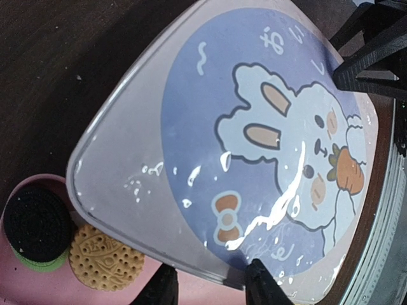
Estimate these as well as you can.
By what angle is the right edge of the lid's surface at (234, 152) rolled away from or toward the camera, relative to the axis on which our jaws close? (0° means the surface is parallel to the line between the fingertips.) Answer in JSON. {"direction": "away", "degrees": 23}
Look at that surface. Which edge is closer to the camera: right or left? The left edge
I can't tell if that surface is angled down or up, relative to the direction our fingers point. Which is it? Up
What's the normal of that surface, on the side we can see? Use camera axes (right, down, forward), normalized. x=0.37, y=-0.09, z=-0.93
